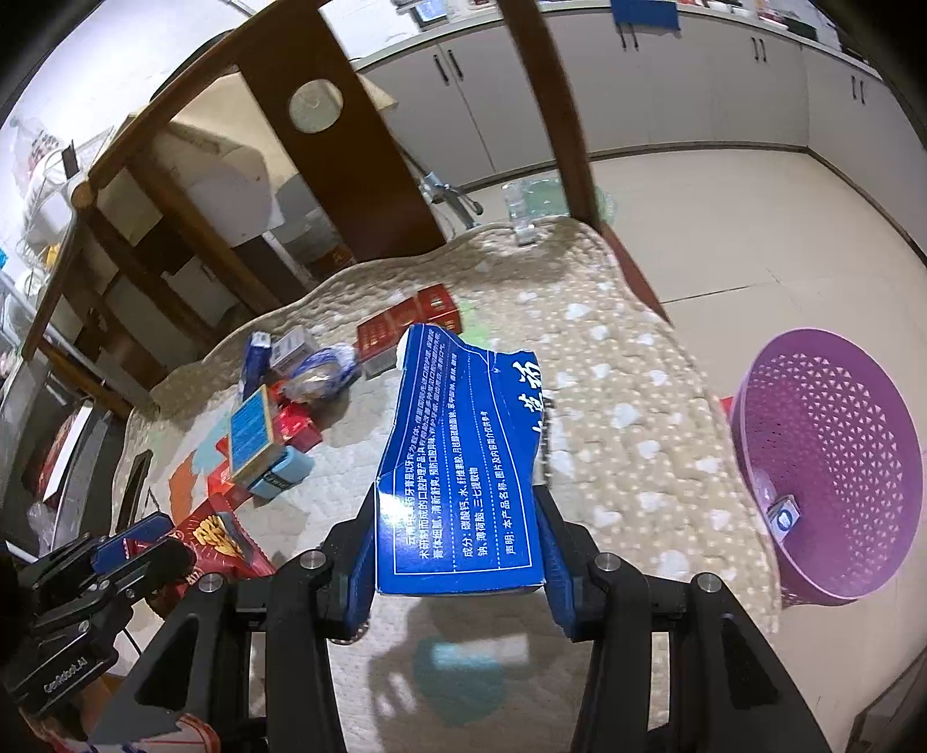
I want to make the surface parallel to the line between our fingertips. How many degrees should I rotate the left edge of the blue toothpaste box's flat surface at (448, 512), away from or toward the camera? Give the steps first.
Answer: Normal (right, down, forward): (-0.02, -0.71, -0.71)
Line between the fingertips: (1.00, 0.00, 0.02)
Result: turn it 2 degrees toward the camera
